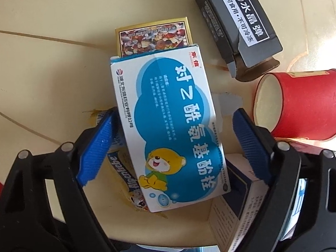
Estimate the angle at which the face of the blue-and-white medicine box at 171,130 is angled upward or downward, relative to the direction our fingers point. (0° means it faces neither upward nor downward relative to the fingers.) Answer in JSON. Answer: {"direction": "up", "degrees": 28}
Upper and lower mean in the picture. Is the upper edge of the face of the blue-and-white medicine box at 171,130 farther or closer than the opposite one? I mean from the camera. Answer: closer
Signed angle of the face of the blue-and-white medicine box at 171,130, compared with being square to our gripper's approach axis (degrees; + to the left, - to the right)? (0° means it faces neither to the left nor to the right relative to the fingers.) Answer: -2
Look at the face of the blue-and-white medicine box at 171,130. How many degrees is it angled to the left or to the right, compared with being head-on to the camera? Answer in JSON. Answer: {"direction": "none", "degrees": 0}
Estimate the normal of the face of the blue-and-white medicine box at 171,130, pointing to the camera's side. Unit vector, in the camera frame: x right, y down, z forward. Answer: x=-0.01, y=0.12, z=-0.99
